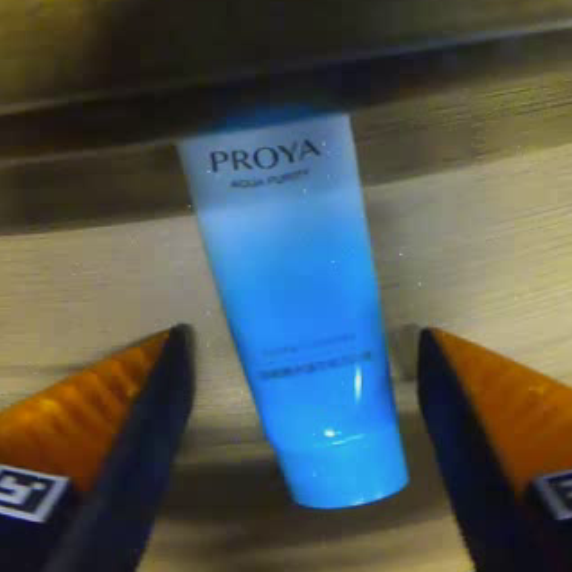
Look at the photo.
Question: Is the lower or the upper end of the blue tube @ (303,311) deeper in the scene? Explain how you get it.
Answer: Ends: upper (260,113); lower (350,505)
Axis, lower to upper (right, down, forward): [-0.18, -0.96, -0.22]
Result: lower

